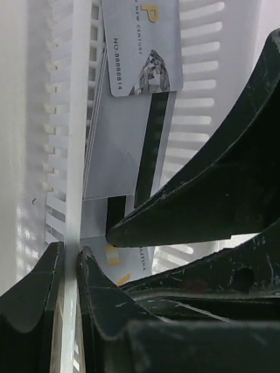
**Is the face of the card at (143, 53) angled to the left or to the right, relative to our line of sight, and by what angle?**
45° right

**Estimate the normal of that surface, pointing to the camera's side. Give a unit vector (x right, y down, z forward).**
x=0.70, y=0.13, z=-0.70

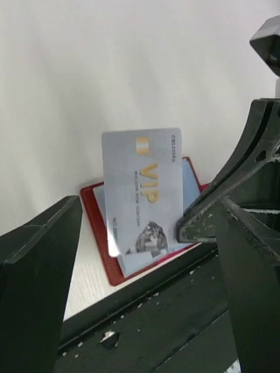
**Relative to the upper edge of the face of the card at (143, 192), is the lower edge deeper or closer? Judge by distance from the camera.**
Deeper

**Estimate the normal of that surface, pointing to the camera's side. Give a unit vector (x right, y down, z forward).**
x=0.22, y=0.25, z=-0.94

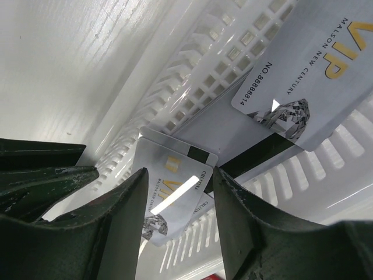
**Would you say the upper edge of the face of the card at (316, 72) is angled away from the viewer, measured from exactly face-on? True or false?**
False

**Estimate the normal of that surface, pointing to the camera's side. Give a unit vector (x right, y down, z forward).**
x=-0.23, y=0.44, z=-0.87

